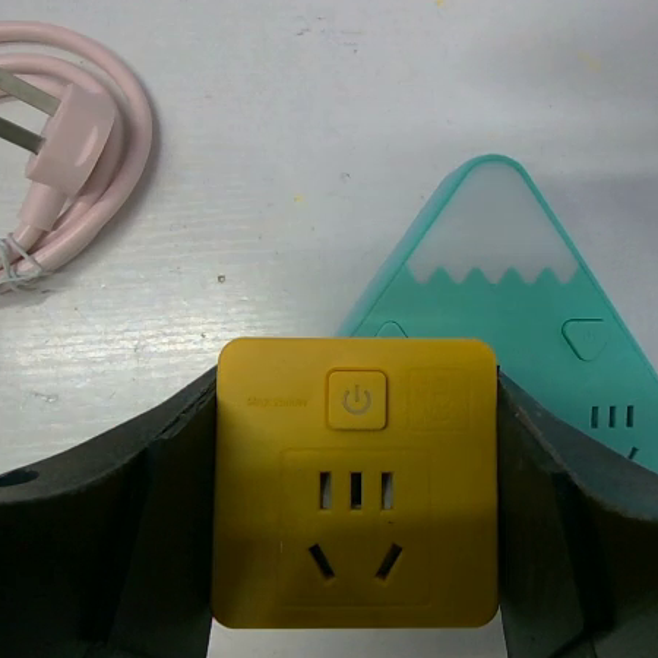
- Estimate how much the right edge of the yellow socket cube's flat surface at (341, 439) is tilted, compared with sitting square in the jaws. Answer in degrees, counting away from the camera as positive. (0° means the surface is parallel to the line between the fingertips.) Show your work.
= Normal (right, down, forward): (-0.06, -0.14, -0.99)
Line between the fingertips: (0.99, 0.01, -0.11)
Result: 3
